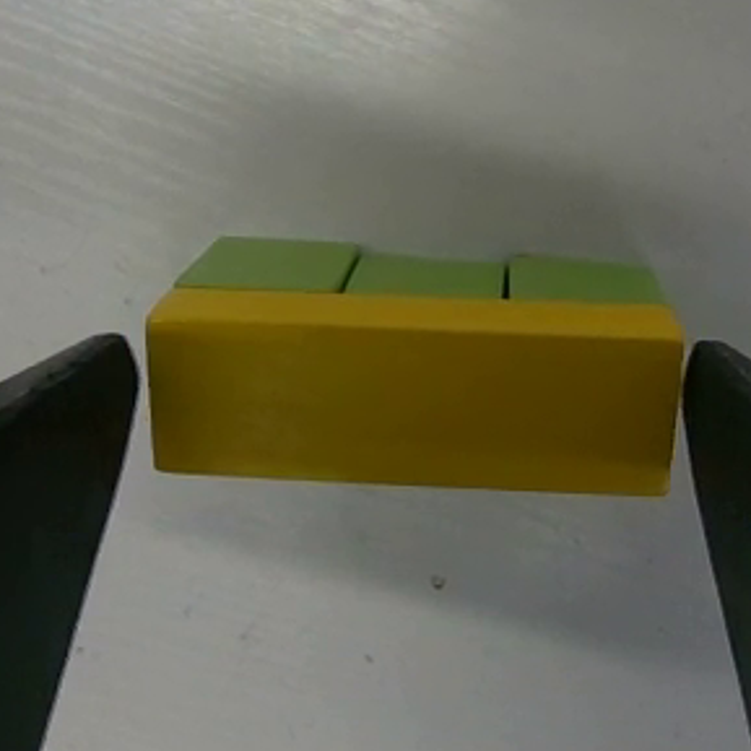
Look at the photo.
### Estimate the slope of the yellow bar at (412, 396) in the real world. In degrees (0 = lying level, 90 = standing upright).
1 degree.

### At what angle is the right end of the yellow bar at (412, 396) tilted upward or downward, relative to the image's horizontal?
Downward by 3 degrees.

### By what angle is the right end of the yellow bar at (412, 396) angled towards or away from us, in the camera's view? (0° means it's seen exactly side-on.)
Towards us by 5 degrees.

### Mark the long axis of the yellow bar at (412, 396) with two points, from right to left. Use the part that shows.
(680, 410) and (142, 381)

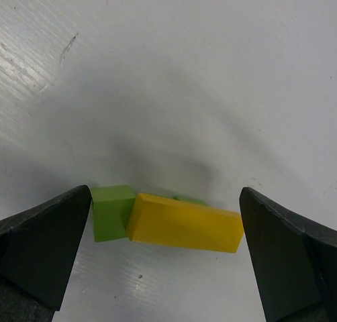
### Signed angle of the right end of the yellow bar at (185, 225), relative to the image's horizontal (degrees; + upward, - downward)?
-10

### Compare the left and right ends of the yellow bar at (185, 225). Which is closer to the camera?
The left end.

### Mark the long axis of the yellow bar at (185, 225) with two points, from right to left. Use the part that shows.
(243, 235) and (129, 215)

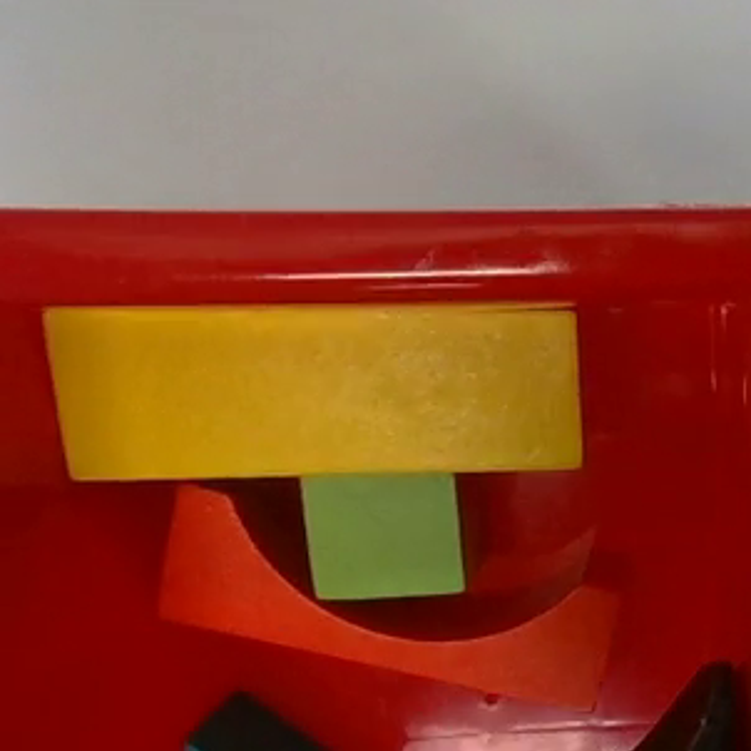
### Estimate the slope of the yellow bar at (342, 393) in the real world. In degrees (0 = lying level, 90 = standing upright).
21 degrees.

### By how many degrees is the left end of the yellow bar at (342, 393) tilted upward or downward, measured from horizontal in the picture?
0 degrees.

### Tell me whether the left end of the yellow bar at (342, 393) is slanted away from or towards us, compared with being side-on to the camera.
Away from us.

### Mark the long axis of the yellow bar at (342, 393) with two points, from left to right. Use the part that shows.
(53, 391) and (578, 395)

